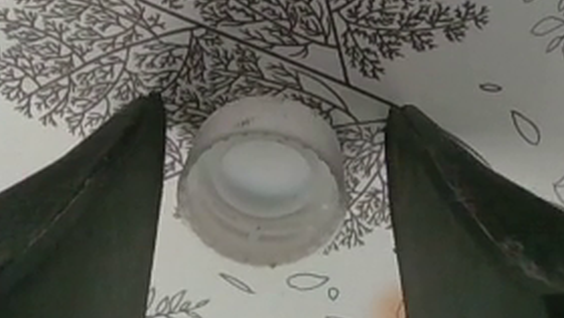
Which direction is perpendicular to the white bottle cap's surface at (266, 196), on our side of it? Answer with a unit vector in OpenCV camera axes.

[0.04, 0.56, -0.83]

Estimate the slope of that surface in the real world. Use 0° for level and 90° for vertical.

7°.

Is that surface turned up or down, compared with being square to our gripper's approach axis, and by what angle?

26° up.

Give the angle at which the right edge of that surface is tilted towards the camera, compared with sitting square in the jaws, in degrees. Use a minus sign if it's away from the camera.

-3

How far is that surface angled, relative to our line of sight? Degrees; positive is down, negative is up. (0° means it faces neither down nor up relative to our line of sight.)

37

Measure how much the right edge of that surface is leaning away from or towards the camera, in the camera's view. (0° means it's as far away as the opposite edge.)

2° away from the camera.

